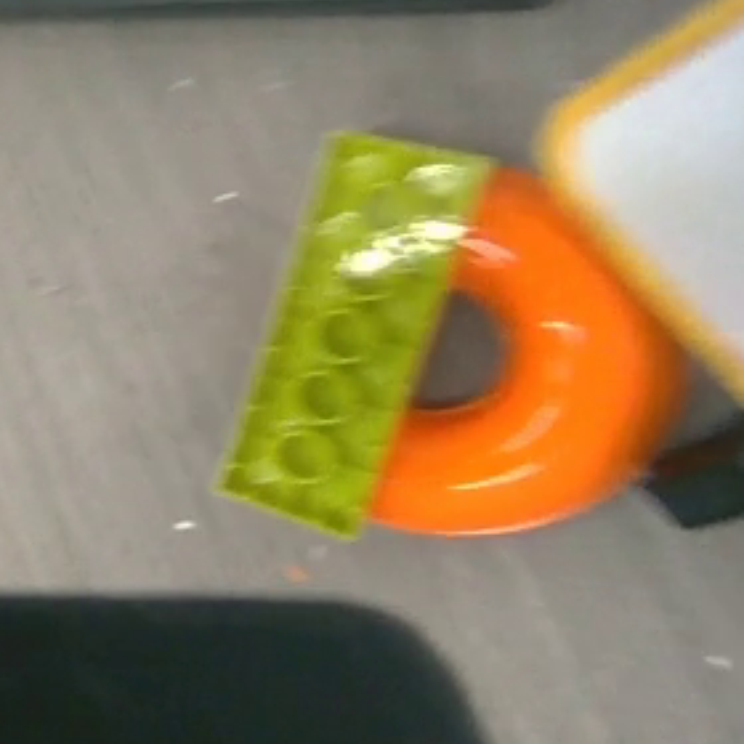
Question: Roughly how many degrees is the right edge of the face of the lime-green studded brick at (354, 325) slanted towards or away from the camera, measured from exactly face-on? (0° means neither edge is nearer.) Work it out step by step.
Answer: Normal (right, down, forward): (-0.07, 0.13, -0.99)
Result: towards by 4 degrees

